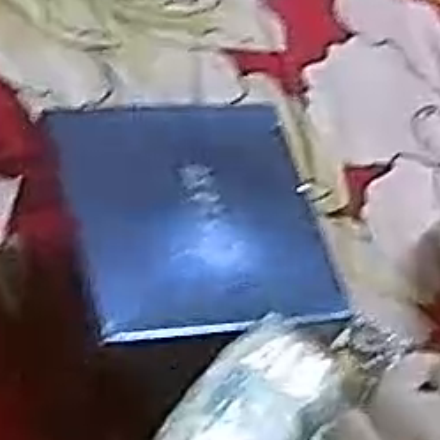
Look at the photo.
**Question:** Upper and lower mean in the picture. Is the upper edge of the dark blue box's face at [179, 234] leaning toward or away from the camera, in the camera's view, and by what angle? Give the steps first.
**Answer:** Normal (right, down, forward): [0.33, -0.55, -0.77]
Result: away by 35°

